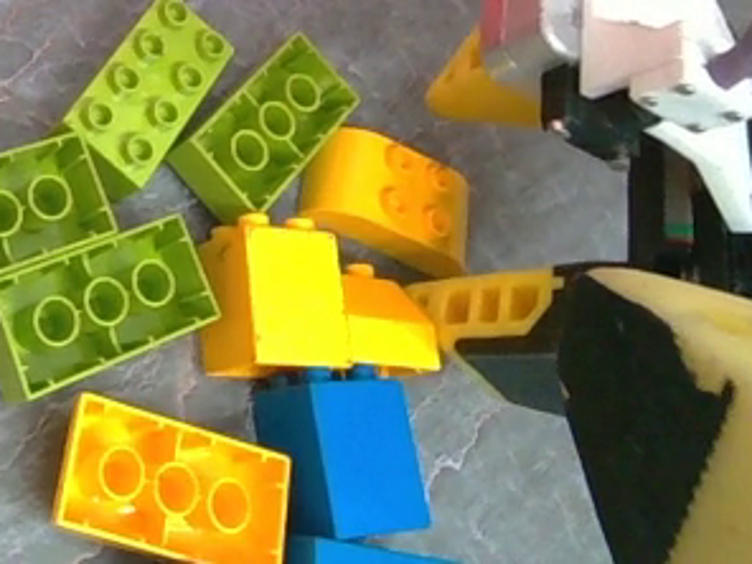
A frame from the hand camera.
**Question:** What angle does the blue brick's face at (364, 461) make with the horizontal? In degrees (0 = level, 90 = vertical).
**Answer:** 3°

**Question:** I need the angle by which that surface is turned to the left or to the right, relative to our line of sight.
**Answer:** right by 34°

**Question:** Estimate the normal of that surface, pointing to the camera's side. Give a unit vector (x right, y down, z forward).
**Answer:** x=0.57, y=-0.22, z=-0.79

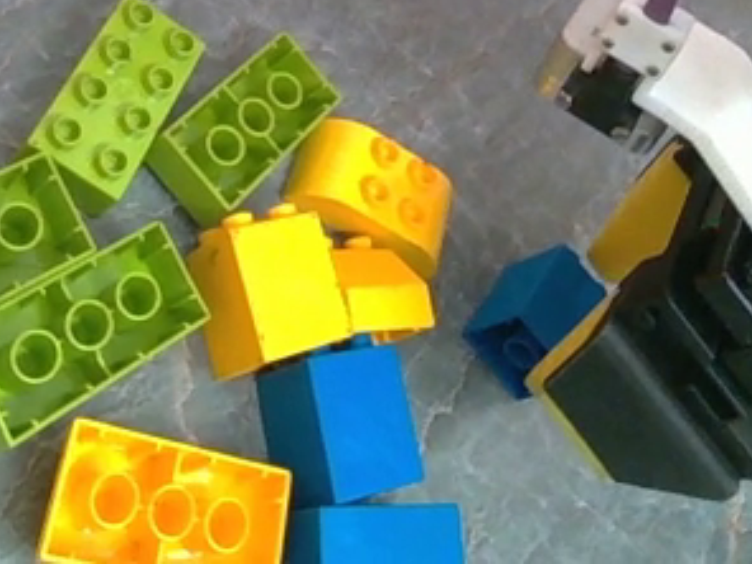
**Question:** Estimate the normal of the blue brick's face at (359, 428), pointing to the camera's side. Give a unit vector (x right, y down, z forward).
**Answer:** x=0.54, y=-0.25, z=-0.81

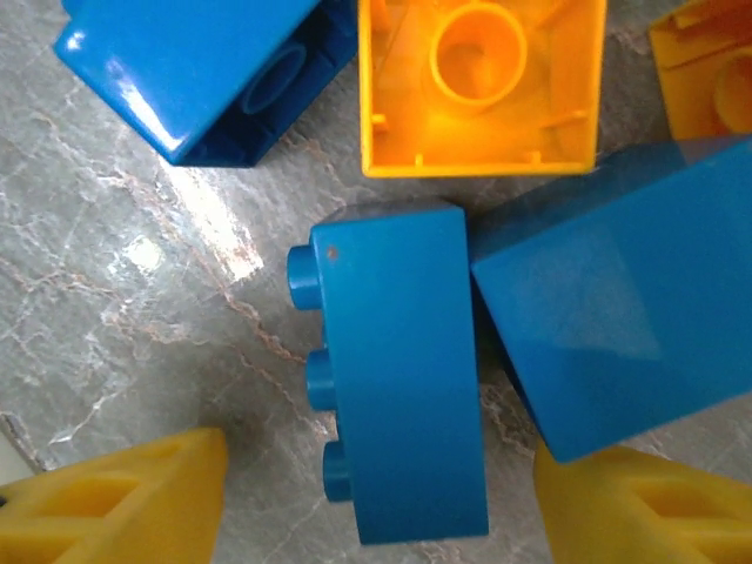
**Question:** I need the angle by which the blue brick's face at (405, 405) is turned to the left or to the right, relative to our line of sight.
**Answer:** 0°

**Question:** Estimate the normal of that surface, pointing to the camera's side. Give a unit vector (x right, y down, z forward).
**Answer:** x=-0.05, y=0.22, z=-0.97

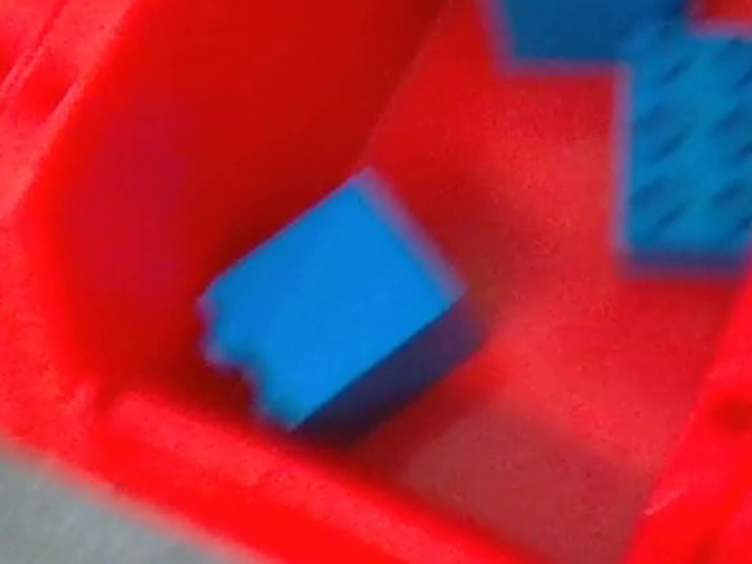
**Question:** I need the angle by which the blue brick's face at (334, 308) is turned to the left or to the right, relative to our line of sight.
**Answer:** left by 17°

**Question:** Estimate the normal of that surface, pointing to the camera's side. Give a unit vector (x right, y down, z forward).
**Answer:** x=-0.25, y=-0.31, z=-0.92

